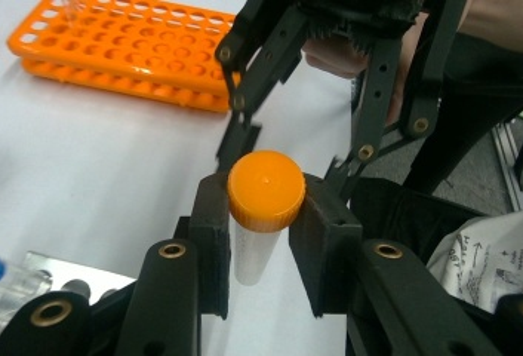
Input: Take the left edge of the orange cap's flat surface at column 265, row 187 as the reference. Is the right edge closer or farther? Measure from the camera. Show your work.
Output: Normal (right, down, forward): [0.11, -0.57, -0.82]
Result: Farther.
